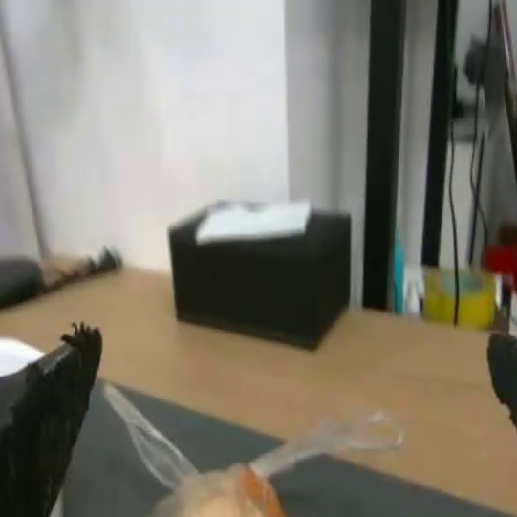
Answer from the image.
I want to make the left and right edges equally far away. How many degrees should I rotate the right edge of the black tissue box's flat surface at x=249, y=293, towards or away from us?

Turn it 29 deg away from us

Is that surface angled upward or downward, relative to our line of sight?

Down

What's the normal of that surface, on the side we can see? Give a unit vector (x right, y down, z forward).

[-0.44, 0.32, -0.84]

